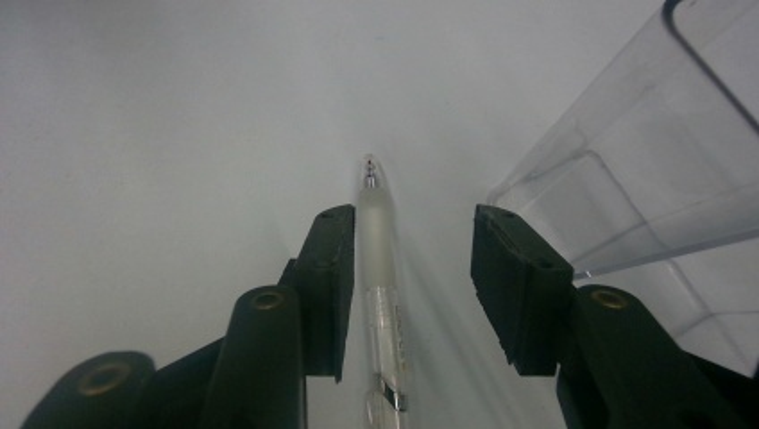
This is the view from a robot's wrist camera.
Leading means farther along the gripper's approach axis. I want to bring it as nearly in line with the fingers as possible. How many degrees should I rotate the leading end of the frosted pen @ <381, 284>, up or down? turn it 56 degrees down
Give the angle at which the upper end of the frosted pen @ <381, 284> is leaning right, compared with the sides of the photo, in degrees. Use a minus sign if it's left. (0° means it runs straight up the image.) -5
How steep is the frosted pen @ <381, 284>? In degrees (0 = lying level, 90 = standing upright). 0 degrees
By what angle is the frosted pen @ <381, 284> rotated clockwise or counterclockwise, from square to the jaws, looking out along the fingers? 6 degrees counterclockwise
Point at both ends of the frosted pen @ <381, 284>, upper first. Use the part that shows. <369, 156> and <393, 428>
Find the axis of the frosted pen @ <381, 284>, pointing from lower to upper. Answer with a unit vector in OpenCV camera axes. [-0.09, -0.96, 0.28]
